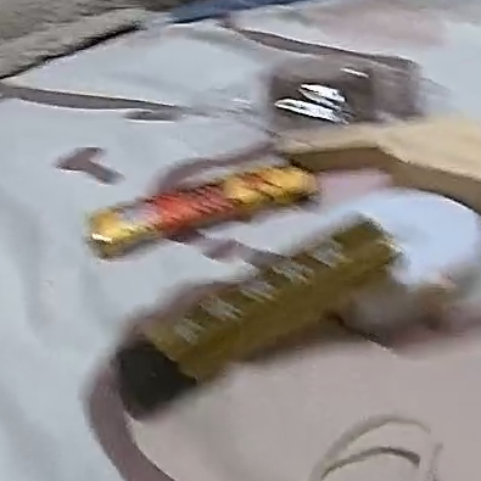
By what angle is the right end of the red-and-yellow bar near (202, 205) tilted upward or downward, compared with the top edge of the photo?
Up by 17°.
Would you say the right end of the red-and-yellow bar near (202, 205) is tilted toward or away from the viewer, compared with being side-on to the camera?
Away.
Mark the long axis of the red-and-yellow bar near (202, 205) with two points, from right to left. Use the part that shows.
(316, 174) and (89, 242)
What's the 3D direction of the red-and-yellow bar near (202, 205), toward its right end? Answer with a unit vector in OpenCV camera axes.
x=0.92, y=-0.28, z=0.28
